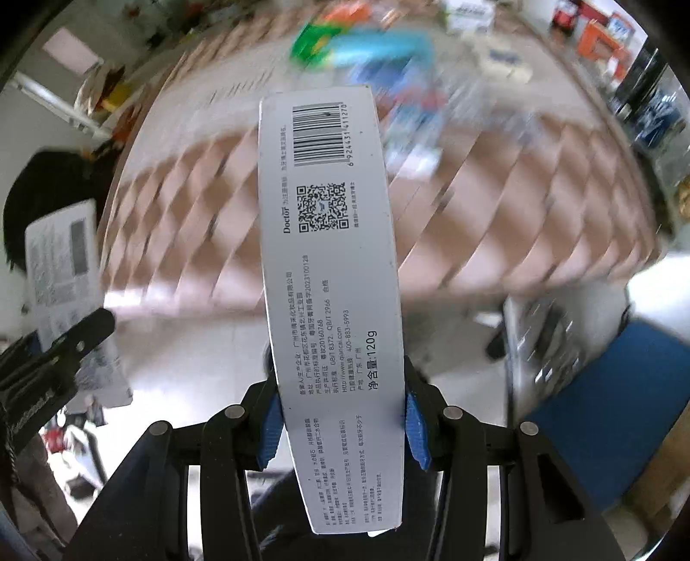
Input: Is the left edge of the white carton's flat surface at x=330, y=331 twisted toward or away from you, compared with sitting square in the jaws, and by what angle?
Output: 2 degrees toward me.
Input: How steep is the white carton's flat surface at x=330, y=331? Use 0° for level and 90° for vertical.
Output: 15 degrees.
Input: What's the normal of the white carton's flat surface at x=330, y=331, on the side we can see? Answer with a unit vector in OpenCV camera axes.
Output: (0.05, 0.02, -1.00)
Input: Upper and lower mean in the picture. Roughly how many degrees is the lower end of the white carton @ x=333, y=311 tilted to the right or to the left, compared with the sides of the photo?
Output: 5 degrees to the right.
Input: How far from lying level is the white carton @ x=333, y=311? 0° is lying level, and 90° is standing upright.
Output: 11 degrees.
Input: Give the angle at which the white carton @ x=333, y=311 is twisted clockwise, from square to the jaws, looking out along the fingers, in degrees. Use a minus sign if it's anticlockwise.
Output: -5
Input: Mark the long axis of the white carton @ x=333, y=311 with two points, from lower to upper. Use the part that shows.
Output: x=356, y=533 and x=315, y=88
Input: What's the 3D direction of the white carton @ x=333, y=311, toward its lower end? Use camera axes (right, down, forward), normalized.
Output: (0.09, 1.00, 0.03)
